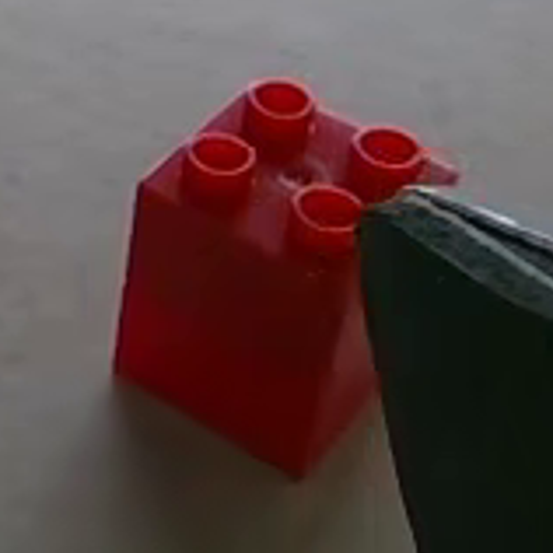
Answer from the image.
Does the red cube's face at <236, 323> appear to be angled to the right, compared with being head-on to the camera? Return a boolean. false
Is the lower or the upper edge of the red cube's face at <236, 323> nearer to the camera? upper
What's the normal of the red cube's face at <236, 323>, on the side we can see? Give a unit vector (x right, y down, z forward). x=-0.47, y=0.45, z=-0.76
